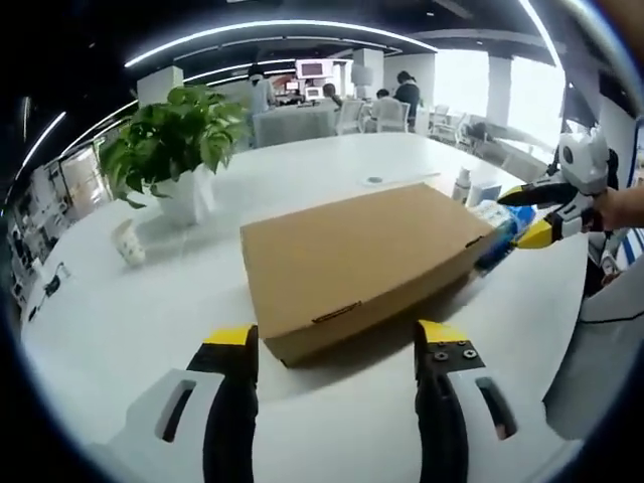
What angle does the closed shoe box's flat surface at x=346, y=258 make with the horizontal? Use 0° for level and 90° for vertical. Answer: 1°.
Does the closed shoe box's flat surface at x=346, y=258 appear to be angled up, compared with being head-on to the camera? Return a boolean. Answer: True
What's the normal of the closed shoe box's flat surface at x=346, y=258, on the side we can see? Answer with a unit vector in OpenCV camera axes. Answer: x=-0.06, y=-0.76, z=-0.64
